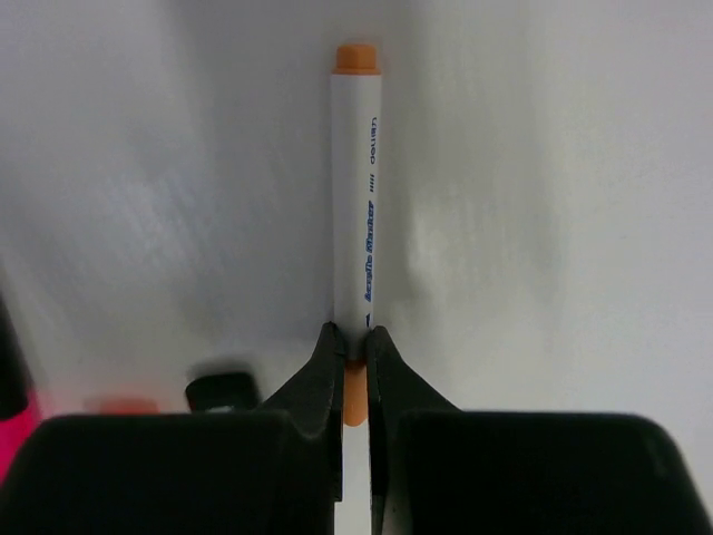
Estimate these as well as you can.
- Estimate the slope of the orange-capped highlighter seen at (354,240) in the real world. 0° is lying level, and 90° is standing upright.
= 3°.
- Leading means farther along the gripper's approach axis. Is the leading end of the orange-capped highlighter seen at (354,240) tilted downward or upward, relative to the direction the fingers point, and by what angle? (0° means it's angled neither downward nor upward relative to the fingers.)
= Up by 63°.
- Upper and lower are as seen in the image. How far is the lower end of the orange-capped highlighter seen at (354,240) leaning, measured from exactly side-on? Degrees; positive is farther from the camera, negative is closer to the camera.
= 21
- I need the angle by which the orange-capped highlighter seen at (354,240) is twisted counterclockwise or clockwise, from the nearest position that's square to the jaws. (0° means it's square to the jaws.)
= CW by 1°.
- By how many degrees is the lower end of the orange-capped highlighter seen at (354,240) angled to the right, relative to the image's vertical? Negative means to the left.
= 0
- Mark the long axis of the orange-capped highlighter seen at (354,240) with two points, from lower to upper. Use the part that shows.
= (355,425) and (354,44)
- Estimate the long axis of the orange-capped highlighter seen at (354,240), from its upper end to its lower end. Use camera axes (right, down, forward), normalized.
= (0.00, 0.93, 0.36)
